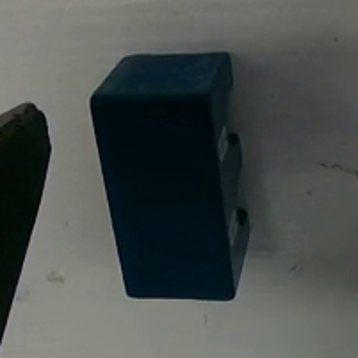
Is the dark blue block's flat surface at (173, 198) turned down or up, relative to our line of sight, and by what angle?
down by 33°
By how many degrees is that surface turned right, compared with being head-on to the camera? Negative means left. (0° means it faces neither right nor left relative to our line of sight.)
-15
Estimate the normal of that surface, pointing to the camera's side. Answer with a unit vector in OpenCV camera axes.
(-0.22, 0.51, -0.83)
